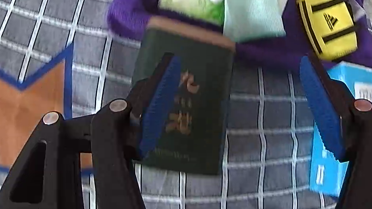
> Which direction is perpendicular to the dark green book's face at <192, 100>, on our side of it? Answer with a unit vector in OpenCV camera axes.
x=0.21, y=-0.09, z=-0.97
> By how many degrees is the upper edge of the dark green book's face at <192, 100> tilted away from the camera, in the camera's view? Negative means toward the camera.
6
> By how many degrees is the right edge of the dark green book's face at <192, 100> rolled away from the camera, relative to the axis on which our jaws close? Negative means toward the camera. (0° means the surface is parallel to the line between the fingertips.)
23
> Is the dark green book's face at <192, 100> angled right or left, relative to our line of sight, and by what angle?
Right by 14 deg.
